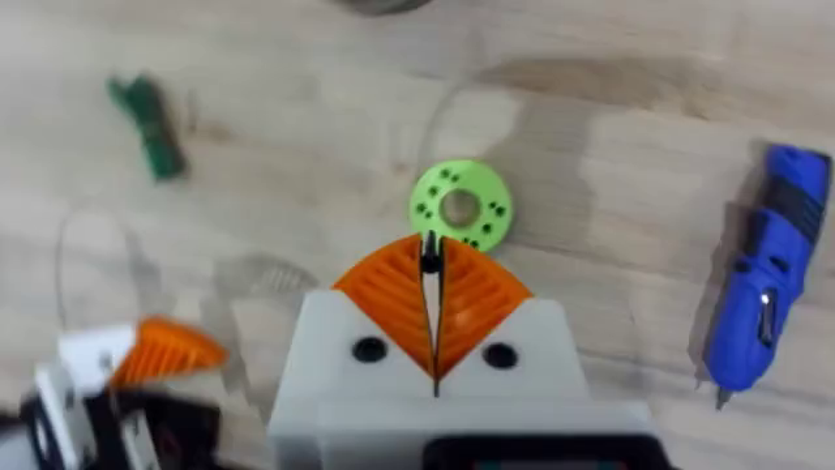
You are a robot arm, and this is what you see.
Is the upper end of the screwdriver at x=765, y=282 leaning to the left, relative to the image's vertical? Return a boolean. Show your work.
Ends: upper x=815, y=148; lower x=718, y=409
Result: False
